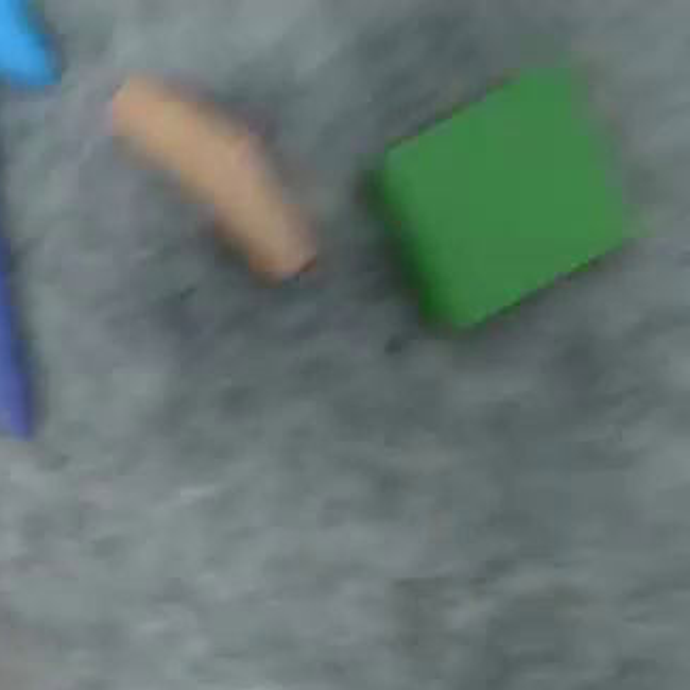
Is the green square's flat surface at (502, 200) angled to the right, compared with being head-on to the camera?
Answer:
Yes.
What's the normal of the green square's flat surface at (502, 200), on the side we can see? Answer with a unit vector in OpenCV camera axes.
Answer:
x=0.30, y=-0.01, z=-0.95
